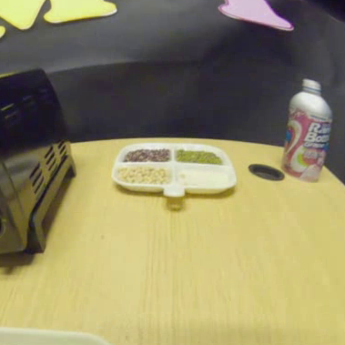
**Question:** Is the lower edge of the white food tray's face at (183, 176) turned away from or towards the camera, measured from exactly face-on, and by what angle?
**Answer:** towards by 63 degrees

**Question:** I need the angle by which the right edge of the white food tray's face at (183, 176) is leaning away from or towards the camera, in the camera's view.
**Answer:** 0 degrees

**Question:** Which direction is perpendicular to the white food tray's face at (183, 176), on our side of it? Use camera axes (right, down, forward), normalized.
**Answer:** x=-0.03, y=-0.90, z=-0.44

